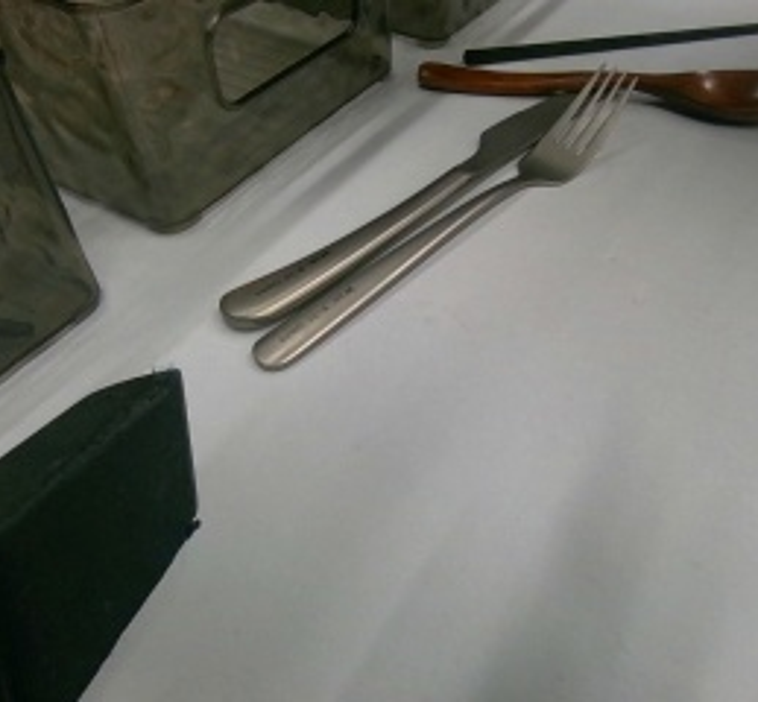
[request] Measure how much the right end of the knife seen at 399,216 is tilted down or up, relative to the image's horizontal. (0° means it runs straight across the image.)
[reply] up by 34°
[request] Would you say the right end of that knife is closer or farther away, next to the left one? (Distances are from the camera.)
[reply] farther away
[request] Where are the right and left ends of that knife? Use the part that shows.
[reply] 572,98 and 233,330
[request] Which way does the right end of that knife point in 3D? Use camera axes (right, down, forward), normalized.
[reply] x=0.68, y=-0.57, z=0.46
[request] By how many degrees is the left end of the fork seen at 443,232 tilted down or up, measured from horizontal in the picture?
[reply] down by 34°
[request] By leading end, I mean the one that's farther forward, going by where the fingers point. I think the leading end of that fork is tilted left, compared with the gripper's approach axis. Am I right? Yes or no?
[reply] no
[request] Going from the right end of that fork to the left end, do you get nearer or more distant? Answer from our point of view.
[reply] nearer
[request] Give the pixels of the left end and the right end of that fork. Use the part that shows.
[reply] 256,360 and 643,95
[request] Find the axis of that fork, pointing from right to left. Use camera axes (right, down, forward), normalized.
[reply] x=-0.71, y=0.55, z=-0.44
